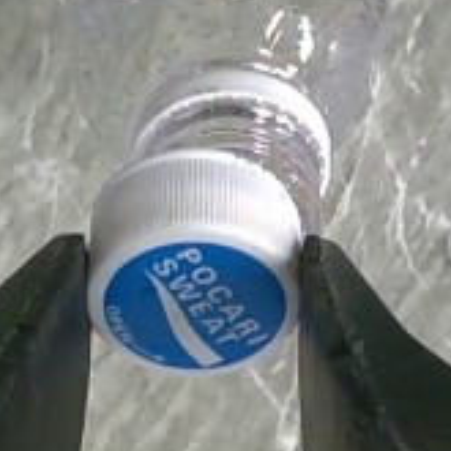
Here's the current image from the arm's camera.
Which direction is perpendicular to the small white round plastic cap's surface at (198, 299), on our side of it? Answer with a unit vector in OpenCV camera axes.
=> [-0.02, 0.65, -0.76]
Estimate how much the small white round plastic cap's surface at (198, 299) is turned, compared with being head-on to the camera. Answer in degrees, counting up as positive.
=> -44
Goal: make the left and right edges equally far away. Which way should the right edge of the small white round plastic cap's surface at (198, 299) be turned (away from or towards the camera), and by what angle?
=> Turn it away from the camera by 3°
